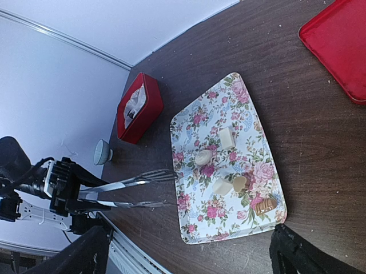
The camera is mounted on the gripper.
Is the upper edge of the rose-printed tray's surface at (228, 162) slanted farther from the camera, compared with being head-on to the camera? yep
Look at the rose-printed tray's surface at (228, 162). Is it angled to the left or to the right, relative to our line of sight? left
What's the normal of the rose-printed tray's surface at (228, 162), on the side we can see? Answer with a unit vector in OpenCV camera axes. [-0.74, -0.28, -0.61]
